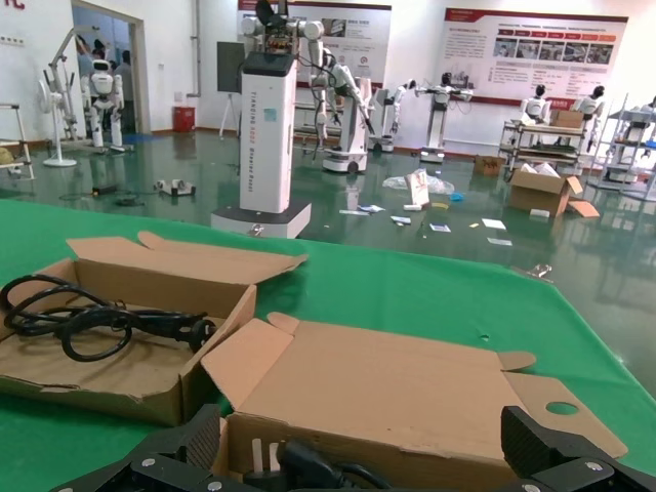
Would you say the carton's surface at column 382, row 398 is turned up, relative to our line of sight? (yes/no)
Yes
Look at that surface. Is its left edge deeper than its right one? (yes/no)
No
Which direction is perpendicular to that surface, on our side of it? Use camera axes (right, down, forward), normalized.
(0.13, -0.98, -0.15)
